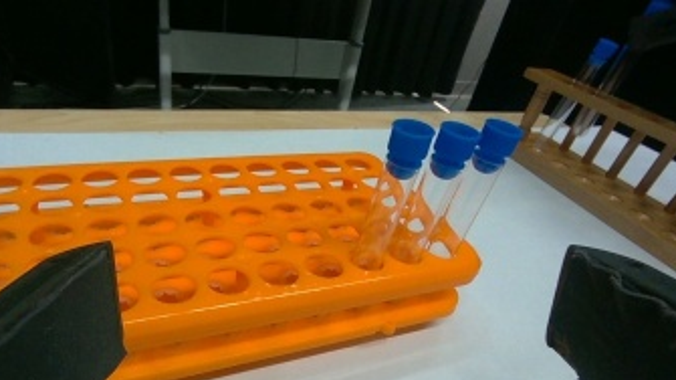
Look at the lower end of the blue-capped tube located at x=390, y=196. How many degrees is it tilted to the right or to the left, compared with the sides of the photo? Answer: Left by 20°.
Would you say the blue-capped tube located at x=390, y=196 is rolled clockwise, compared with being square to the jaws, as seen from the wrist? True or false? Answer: True.
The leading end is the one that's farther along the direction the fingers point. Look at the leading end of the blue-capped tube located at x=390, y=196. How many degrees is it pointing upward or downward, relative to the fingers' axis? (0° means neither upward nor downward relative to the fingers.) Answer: Down by 66°.
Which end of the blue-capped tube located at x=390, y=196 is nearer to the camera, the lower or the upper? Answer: Upper.
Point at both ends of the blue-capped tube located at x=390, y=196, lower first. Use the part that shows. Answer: x=363, y=268 and x=418, y=121
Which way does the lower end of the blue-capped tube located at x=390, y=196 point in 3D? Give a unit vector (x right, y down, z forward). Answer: (-0.21, 0.80, 0.56)
